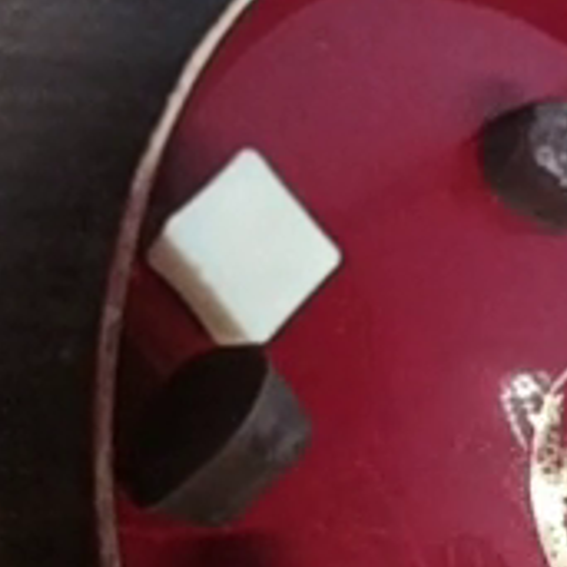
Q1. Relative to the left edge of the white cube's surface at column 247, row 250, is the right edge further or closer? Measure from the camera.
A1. Further

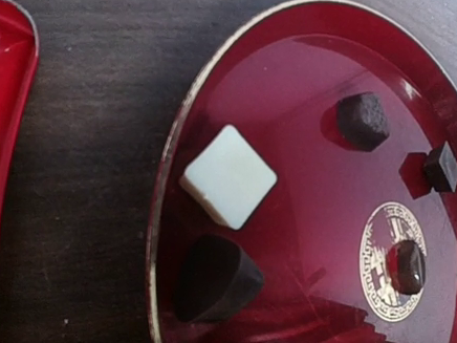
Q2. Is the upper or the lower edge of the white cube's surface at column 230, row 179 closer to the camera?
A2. The lower edge

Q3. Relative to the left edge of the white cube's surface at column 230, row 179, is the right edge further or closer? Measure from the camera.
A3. Further

